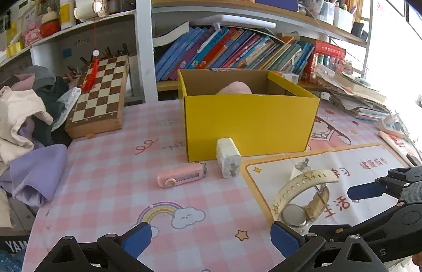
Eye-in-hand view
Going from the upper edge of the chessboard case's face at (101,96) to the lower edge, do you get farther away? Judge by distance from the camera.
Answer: no
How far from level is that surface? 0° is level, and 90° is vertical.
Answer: 25 deg
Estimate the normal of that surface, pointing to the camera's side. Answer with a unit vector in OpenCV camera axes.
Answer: x=0.12, y=-0.56, z=-0.82
